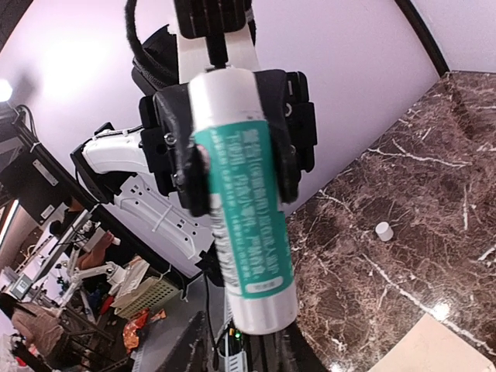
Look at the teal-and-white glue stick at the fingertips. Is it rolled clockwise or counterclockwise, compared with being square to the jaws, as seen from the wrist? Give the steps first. Ends: upper <221, 69>; lower <269, 333>
Axis, lower to upper (right, down, forward): [-0.17, -0.98, -0.12]
Fingers: [-0.02, -0.43, 0.90]
Result: CCW
